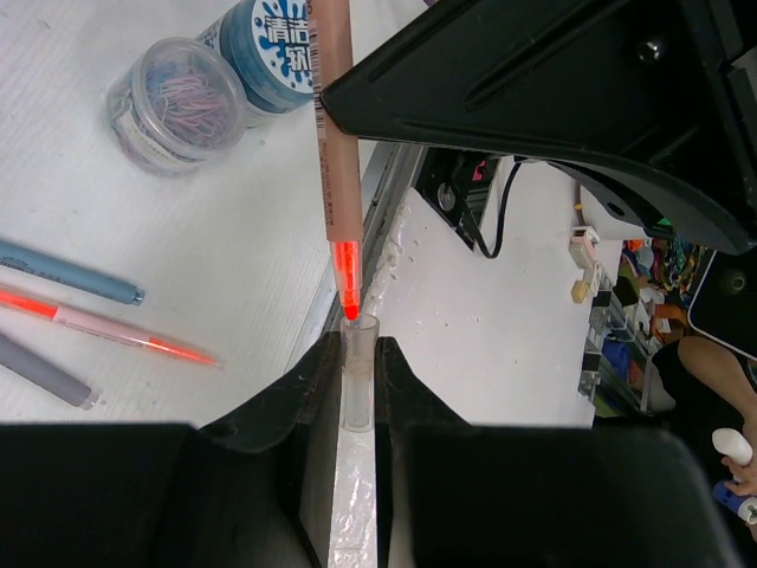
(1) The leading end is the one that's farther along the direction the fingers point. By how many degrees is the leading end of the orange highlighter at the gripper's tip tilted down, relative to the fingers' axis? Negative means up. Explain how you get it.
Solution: Ends: upper column 317, row 0; lower column 355, row 319
Axis, lower to upper (right, down, forward): (-0.09, -0.93, -0.36)
Fingers: (0.00, -0.76, 0.65)
Result: -61
